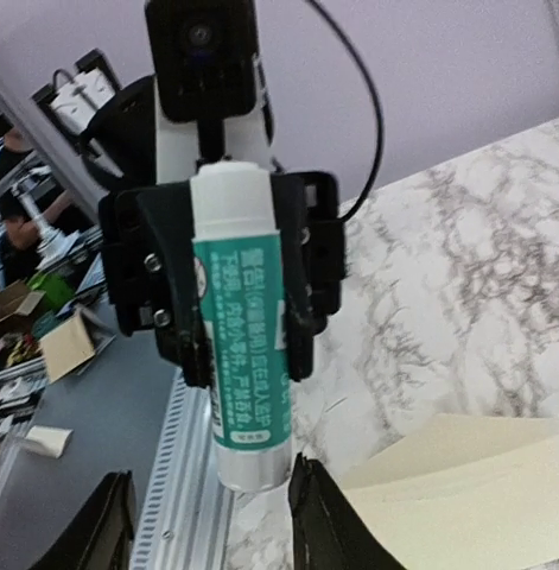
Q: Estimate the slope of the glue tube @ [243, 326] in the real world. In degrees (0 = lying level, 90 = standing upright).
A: 52°.
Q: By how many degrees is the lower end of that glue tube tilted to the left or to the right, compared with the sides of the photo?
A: To the right by 5°.
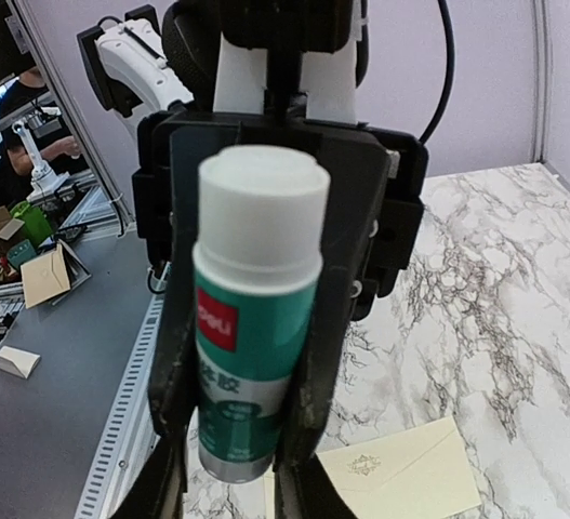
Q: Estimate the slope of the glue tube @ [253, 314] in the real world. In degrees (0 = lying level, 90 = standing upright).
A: 68°.
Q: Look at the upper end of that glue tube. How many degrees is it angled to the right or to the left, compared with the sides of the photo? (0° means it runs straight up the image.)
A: To the right by 6°.
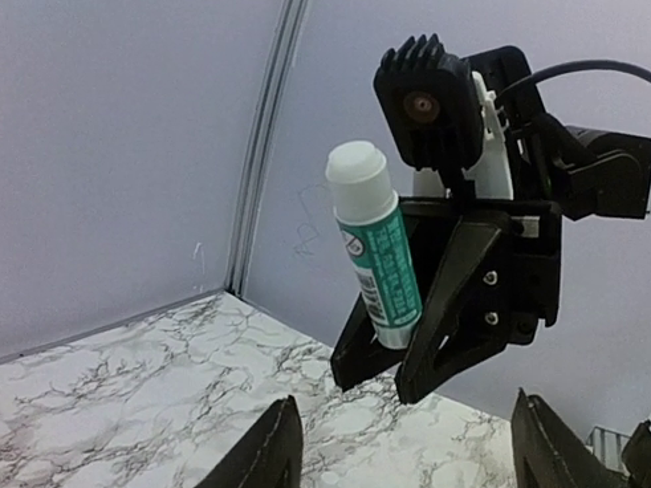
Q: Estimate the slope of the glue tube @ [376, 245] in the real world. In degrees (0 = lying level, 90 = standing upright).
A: 57°.
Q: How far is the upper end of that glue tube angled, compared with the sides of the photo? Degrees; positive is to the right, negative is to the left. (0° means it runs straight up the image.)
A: -15
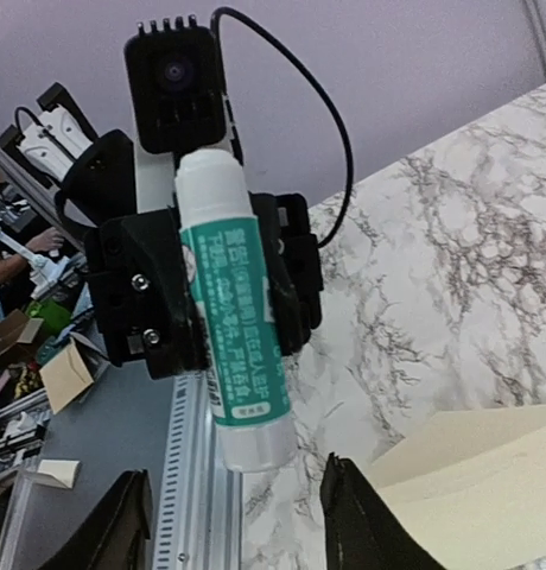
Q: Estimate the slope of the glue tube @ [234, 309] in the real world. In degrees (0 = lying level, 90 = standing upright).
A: 44°.
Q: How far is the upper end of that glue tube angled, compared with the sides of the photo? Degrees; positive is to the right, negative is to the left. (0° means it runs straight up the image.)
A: -10
